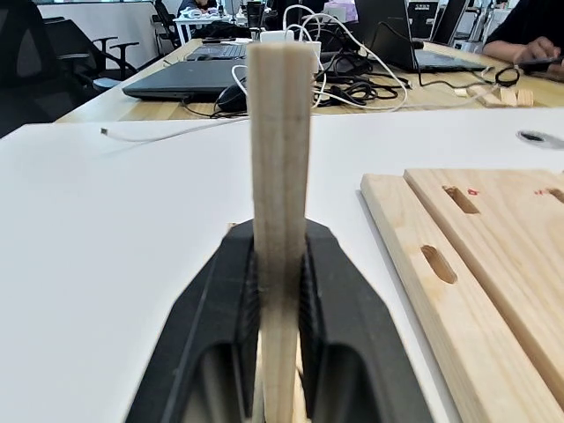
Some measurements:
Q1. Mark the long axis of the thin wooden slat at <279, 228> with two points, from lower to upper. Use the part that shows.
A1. <276, 422> and <281, 42>

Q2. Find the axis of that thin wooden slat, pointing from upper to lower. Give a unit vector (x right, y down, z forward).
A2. x=-0.02, y=0.93, z=0.37

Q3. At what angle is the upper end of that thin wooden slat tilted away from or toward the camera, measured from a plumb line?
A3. away by 16°

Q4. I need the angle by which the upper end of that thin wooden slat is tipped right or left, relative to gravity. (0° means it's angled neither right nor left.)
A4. right by 2°

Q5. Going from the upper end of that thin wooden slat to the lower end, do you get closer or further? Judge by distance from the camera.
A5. further

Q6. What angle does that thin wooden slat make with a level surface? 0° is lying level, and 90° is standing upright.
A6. 74°

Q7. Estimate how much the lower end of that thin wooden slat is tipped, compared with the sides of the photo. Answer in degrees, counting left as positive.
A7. 1

